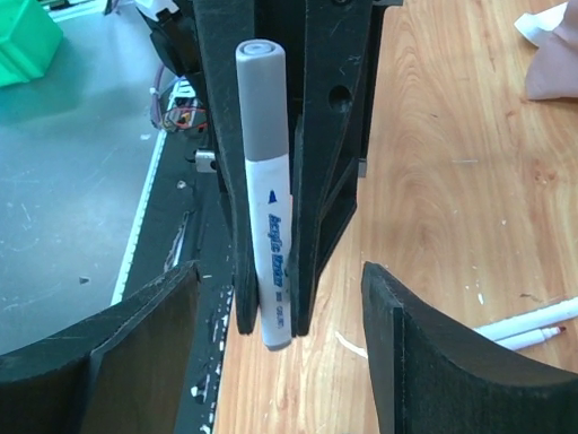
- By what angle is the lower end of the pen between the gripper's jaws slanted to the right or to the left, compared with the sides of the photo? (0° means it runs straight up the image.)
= right by 3°
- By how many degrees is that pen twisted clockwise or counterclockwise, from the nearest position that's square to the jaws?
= CCW by 1°
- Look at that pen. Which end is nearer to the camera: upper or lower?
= upper
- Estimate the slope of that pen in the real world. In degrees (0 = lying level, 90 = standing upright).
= 65°
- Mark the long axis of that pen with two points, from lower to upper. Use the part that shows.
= column 277, row 350 and column 258, row 39
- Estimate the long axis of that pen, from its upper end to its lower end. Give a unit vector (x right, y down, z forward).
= [0.02, 0.78, 0.62]
